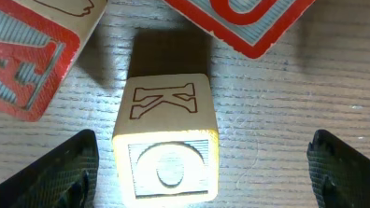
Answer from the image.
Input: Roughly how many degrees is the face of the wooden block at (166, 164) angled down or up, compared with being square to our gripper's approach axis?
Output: Up by 2 degrees
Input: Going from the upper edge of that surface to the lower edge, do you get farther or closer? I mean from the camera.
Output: Farther
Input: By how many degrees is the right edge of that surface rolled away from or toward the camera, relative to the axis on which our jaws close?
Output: Away from the camera by 4 degrees
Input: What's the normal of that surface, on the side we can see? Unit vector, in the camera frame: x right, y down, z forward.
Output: (0.02, 0.59, -0.81)
